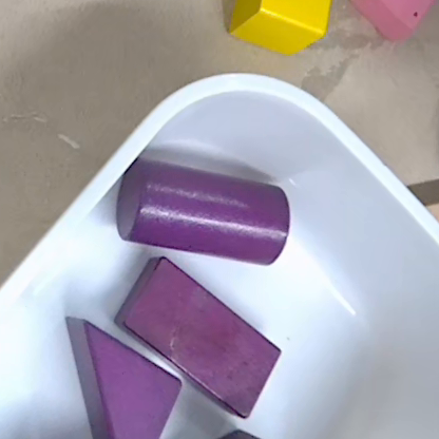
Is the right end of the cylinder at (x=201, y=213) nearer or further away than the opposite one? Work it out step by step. Ends: right (x=287, y=234); left (x=117, y=193)
Axis, left to right (right, down, forward): x=0.90, y=0.20, z=0.38
Result: further away
